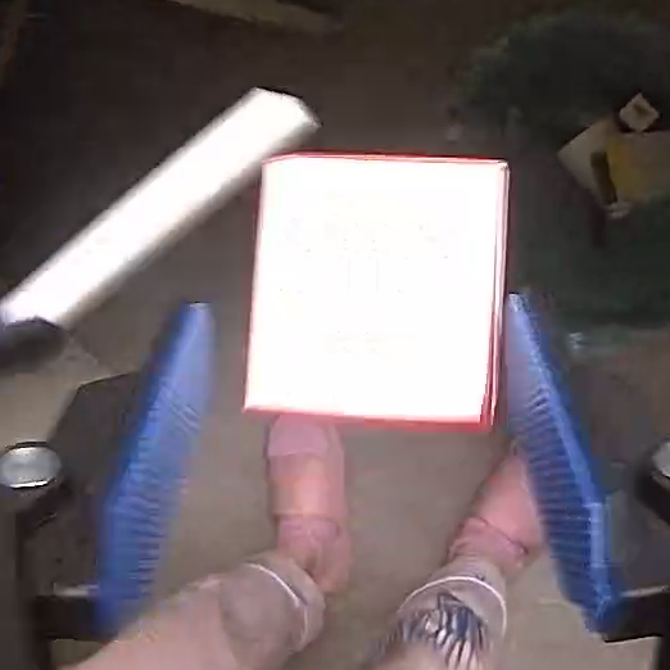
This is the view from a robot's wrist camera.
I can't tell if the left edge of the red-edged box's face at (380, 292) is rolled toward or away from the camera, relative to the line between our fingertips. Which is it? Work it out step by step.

Normal (right, down, forward): x=-0.17, y=0.06, z=-0.98
Line between the fingertips: x=1.00, y=0.01, z=-0.02
Result: Away from the camera.

